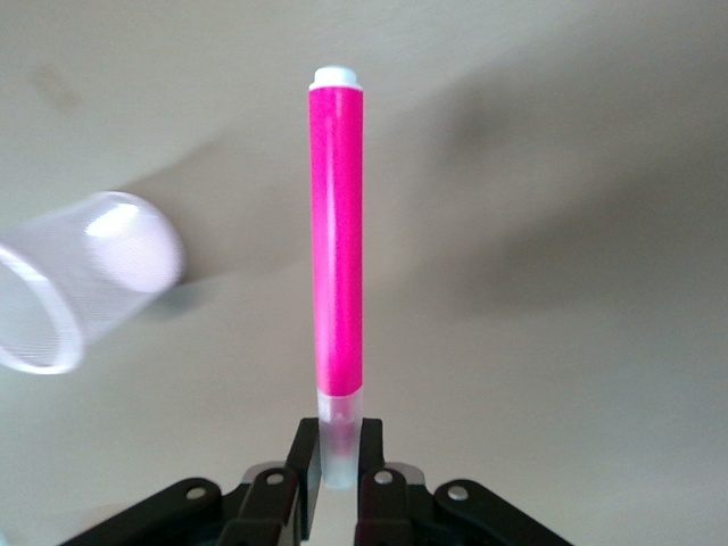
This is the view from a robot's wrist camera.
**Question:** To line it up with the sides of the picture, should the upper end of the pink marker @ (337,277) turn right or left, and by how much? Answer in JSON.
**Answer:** {"turn": "right", "degrees": 1}

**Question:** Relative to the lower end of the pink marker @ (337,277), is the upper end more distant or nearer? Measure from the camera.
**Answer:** nearer

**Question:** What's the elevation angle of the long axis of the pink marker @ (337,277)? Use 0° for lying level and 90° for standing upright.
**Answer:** 9 degrees

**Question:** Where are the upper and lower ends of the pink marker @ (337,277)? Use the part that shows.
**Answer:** (334,66) and (340,488)

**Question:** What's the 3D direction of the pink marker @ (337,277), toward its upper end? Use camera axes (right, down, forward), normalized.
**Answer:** x=0.01, y=-0.95, z=-0.32

